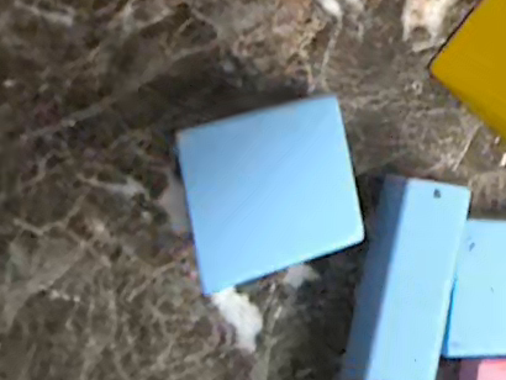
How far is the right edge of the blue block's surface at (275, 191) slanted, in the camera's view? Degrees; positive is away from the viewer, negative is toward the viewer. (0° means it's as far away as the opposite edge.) 3
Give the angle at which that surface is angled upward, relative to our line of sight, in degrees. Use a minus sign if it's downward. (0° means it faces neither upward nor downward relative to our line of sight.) -4
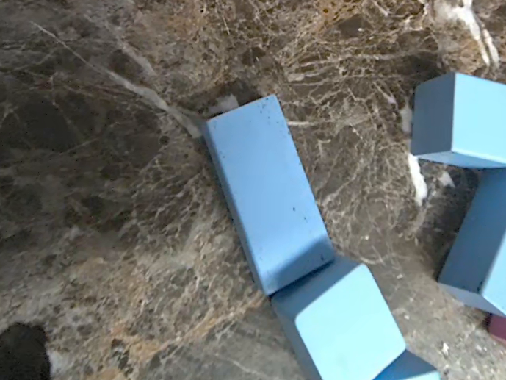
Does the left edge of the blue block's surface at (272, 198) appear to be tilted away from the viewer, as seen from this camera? no
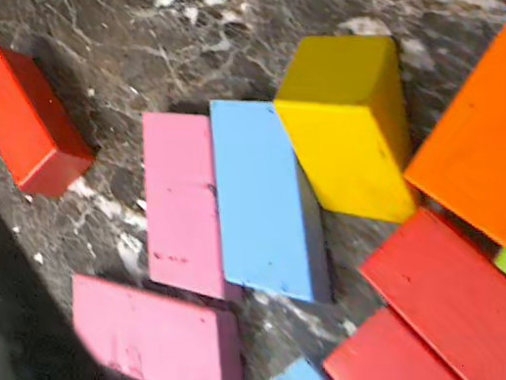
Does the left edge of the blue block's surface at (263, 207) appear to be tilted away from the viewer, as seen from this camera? yes
